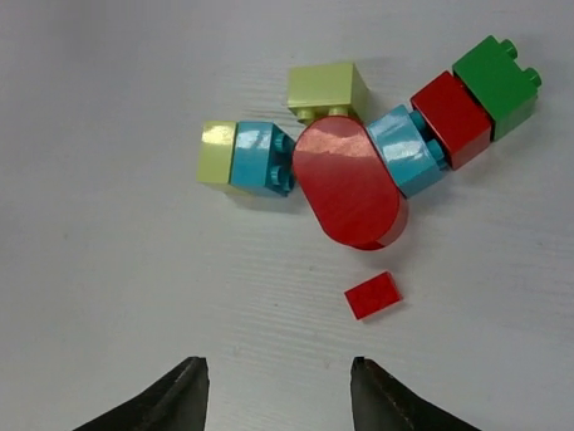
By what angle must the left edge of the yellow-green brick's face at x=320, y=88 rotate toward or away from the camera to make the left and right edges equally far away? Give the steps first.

Normal (right, down, forward): x=-0.37, y=-0.14, z=-0.92
Result: Turn it toward the camera by 19°

